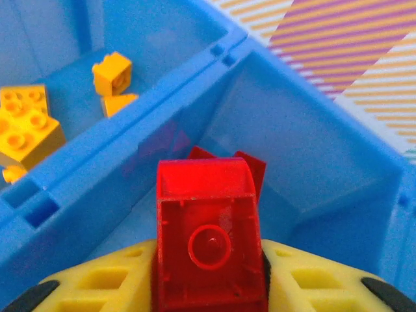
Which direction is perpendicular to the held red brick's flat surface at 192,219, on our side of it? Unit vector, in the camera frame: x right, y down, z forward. [0.13, -0.25, -0.96]
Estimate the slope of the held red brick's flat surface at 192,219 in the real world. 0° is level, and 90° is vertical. 18°
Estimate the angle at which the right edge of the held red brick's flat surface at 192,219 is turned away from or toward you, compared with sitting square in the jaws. 8° away from me
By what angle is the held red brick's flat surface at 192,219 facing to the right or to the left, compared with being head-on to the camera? 4° to the right
